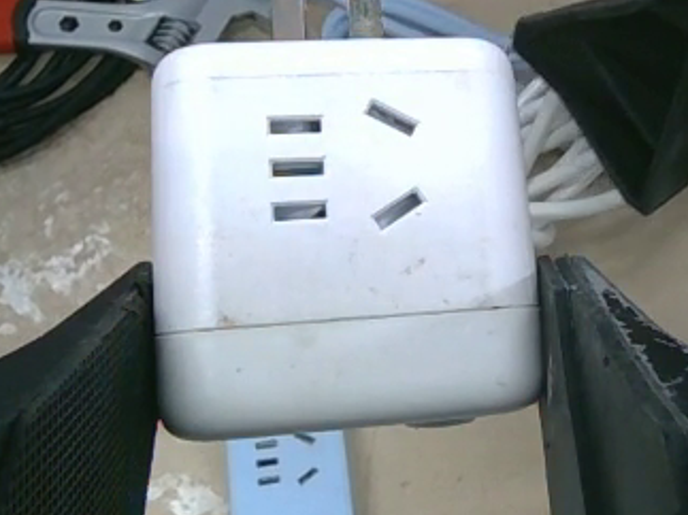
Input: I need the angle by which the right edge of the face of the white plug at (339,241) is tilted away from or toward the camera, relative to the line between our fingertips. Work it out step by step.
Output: Normal (right, down, forward): [0.06, -0.10, -0.99]
Line between the fingertips: [1.00, 0.01, -0.07]
Result: 7 deg away from the camera.
